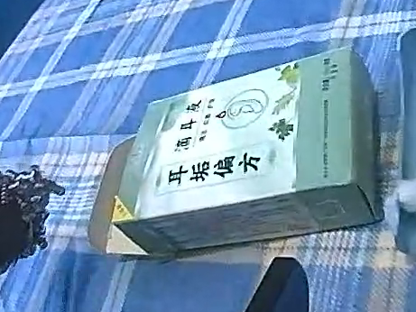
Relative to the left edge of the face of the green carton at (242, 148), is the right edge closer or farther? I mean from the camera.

closer

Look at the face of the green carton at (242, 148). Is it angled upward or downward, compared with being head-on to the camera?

upward

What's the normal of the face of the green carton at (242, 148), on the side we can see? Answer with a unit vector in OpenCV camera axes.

[-0.49, -0.58, -0.65]

